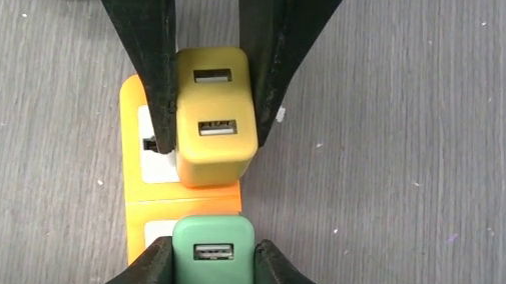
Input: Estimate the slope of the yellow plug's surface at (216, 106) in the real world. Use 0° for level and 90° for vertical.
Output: 3 degrees
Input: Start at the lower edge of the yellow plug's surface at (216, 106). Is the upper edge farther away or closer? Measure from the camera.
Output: farther away
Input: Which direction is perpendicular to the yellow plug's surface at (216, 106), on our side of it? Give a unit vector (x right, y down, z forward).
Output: (0.18, -0.28, -0.94)
